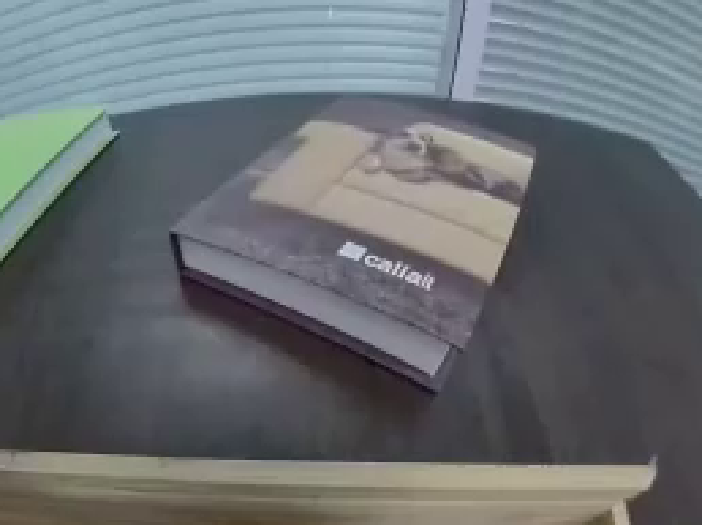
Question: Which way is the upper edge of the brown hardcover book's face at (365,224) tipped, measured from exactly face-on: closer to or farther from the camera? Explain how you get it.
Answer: Normal (right, down, forward): x=0.13, y=-0.76, z=-0.64
Result: Farther

